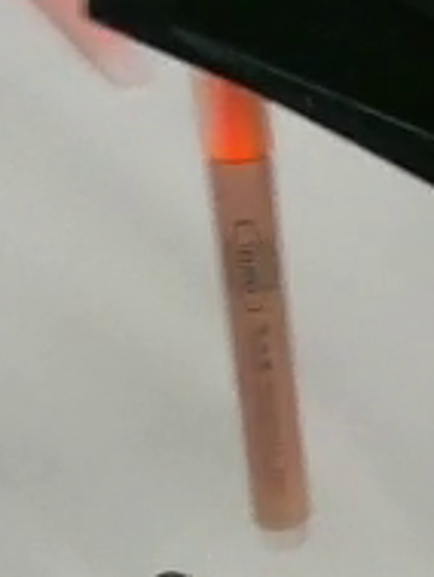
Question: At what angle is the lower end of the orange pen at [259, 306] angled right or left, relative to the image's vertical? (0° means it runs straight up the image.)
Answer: 8 deg right

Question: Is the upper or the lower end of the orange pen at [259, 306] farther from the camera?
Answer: the lower end

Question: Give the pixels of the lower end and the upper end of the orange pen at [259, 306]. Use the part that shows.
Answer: [290, 530] and [226, 72]

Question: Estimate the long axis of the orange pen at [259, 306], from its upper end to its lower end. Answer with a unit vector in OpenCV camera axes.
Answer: x=0.13, y=0.95, z=0.29

